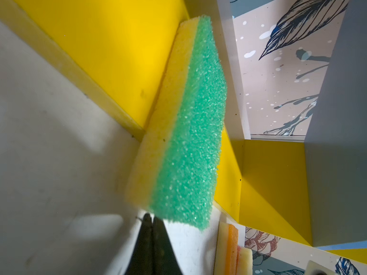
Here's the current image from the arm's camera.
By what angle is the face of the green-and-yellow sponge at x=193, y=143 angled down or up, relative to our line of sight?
Down by 4 degrees
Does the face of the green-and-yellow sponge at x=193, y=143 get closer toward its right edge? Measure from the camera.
No
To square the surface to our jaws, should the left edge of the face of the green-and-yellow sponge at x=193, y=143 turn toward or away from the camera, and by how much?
Turn it away from the camera by 49 degrees
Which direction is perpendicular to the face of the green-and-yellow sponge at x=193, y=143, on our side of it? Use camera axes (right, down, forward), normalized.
(0.87, 0.02, -0.49)
